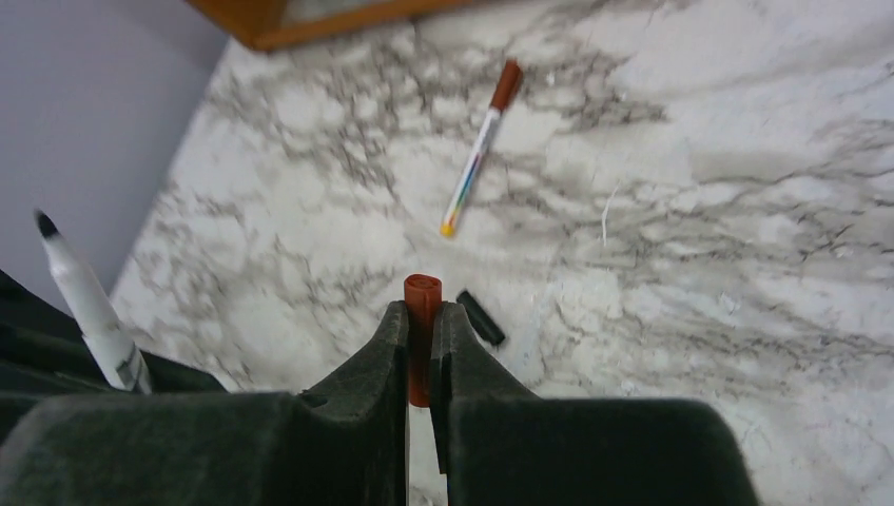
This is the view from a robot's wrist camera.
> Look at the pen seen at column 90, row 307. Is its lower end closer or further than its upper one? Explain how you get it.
Ends: lower column 140, row 397; upper column 36, row 210
Axis, upper to lower (right, down, forward): [0.11, 0.89, 0.44]
Result: further
